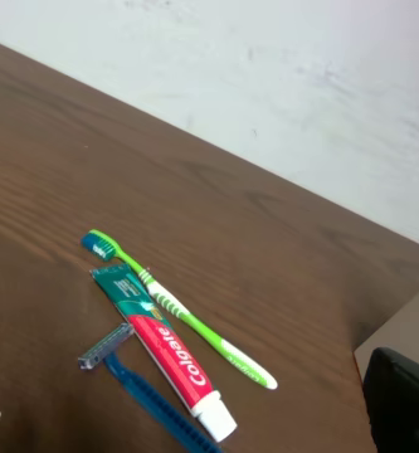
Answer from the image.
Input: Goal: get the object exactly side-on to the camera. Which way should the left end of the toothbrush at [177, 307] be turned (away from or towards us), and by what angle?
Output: turn it 10° towards us
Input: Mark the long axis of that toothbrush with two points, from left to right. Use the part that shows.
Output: [89, 230] and [273, 391]
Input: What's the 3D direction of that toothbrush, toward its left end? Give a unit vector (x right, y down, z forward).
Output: (-0.77, -0.60, 0.23)
